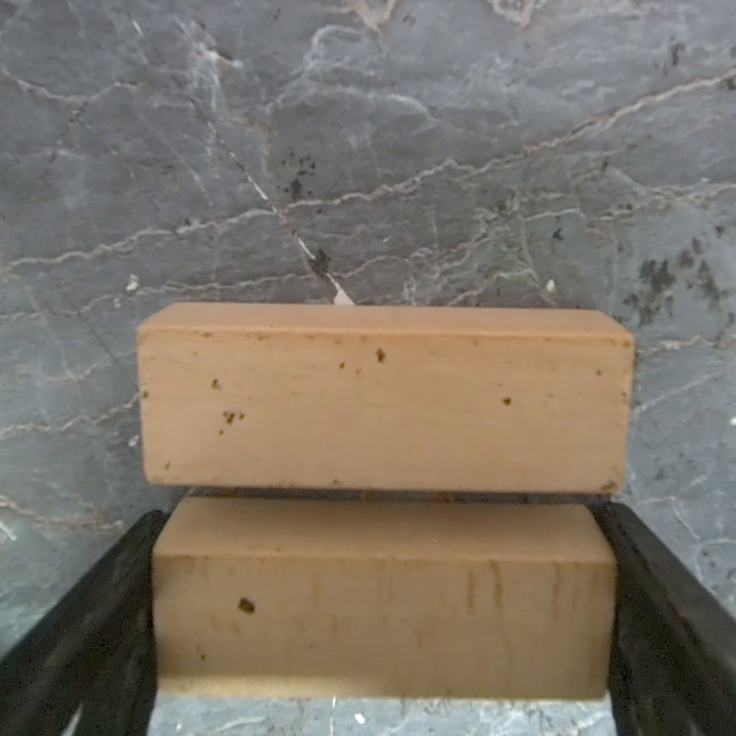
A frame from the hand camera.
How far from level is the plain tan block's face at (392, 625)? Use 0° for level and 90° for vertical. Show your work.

Normal (right, down, forward): x=-0.02, y=0.31, z=-0.95
Up: x=-0.04, y=0.35, z=-0.94
Result: 3°

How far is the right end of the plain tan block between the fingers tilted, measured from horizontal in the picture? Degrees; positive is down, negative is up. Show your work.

Ends: right (624, 614); left (143, 597)
Result: 2

